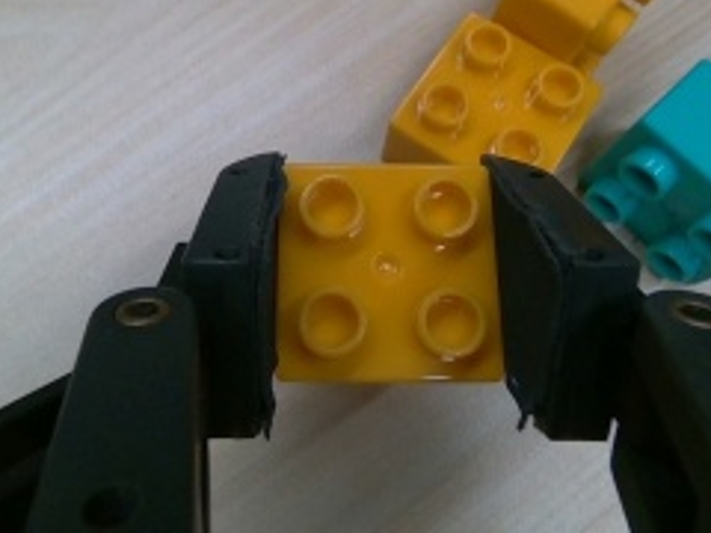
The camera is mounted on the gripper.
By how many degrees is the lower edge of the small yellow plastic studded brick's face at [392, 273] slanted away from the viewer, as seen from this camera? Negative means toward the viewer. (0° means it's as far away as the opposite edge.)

-6

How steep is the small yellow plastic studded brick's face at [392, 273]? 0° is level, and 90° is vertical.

6°

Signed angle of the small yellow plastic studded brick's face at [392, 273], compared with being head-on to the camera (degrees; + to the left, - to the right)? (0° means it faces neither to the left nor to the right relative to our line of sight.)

-5

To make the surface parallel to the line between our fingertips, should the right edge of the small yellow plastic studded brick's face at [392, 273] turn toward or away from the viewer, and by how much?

0°

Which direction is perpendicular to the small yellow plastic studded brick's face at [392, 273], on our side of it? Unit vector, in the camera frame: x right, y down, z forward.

[0.04, -0.11, -0.99]

